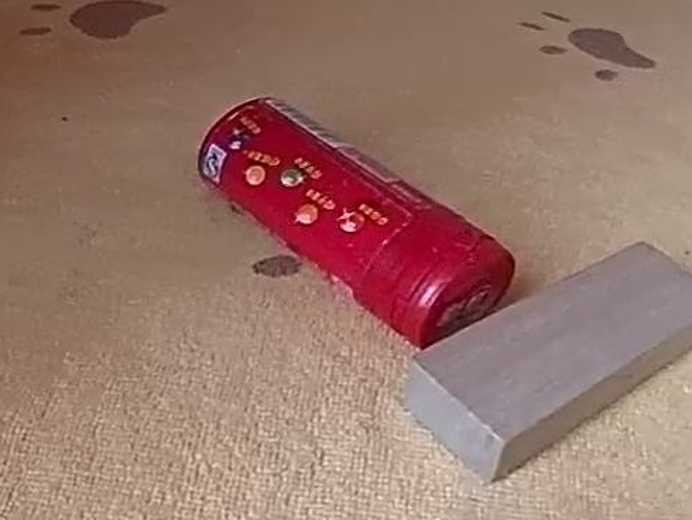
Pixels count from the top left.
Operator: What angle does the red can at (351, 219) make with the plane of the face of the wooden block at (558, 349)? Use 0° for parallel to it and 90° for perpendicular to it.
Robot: 1°.
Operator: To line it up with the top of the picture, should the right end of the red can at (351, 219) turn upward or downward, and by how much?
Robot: Turn it up by 37°.
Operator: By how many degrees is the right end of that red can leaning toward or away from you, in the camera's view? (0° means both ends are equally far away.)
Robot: Toward by 36°.
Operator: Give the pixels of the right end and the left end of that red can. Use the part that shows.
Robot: (485, 321) and (217, 119)
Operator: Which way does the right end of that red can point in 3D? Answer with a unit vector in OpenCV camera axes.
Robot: x=0.66, y=0.52, z=-0.54
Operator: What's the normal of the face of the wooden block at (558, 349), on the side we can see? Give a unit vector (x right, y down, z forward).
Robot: x=0.12, y=-0.77, z=-0.63
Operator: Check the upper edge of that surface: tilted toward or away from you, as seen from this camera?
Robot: Away.
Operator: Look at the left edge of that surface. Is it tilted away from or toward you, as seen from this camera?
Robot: Toward.
